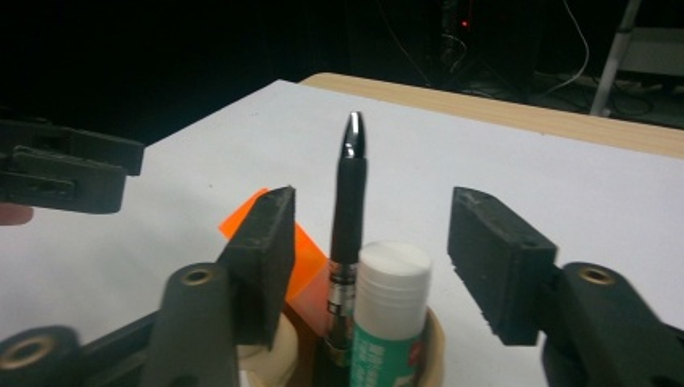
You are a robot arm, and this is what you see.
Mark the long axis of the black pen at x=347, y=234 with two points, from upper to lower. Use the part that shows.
x=358, y=112 and x=334, y=366
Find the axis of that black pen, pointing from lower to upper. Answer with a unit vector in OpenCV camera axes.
(0.09, -0.98, -0.20)
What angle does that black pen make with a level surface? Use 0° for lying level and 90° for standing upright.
60 deg.
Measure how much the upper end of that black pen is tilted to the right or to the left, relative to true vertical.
To the right by 17 deg.
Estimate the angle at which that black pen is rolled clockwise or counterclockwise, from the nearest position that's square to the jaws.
Clockwise by 5 deg.
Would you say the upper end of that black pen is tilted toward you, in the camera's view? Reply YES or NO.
YES
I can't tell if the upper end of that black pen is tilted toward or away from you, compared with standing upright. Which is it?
Away from me.
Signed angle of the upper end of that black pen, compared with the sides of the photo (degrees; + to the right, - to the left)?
5
